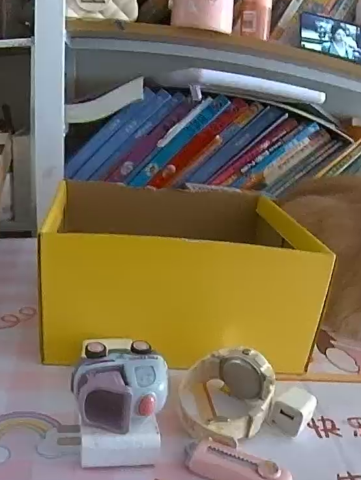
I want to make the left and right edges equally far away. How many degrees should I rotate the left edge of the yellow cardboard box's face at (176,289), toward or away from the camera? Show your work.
Normal (right, down, forward): (0.14, 0.32, -0.94)
Result: Turn it 8 degrees away from the camera

